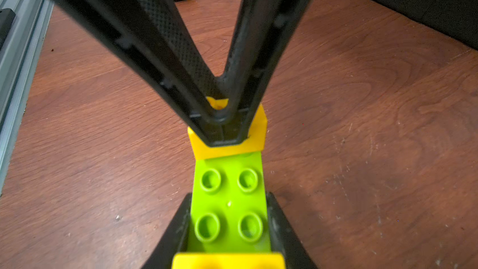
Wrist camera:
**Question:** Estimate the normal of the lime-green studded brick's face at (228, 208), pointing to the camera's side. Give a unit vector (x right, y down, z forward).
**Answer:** x=0.03, y=-0.39, z=-0.92

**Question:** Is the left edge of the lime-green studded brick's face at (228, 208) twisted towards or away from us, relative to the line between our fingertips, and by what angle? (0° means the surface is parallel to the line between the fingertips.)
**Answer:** 0°

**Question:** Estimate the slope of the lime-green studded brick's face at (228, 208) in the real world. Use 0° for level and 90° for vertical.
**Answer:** 8°

